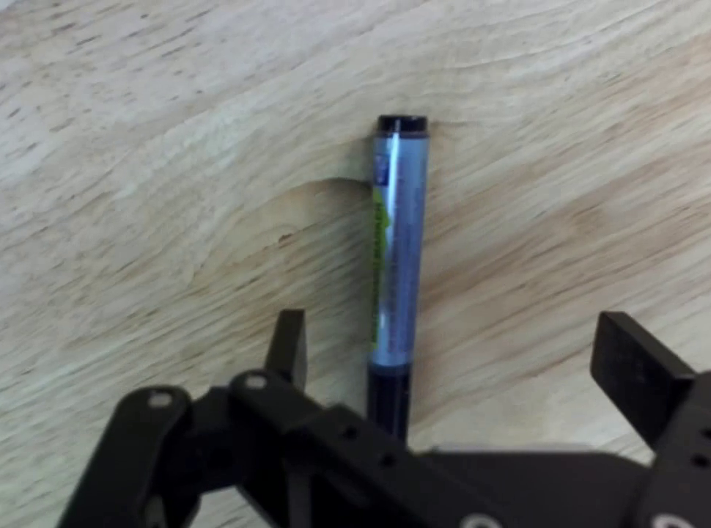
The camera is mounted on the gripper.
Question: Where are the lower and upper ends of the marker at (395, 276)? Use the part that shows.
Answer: (388, 439) and (402, 115)

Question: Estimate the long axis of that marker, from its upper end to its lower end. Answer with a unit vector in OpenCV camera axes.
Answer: x=-0.02, y=0.96, z=0.27

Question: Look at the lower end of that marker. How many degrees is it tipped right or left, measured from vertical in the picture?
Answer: left by 3°

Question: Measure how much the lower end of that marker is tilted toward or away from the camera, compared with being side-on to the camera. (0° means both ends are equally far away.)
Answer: away from the camera by 19°

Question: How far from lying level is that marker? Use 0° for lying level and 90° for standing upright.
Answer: 2°

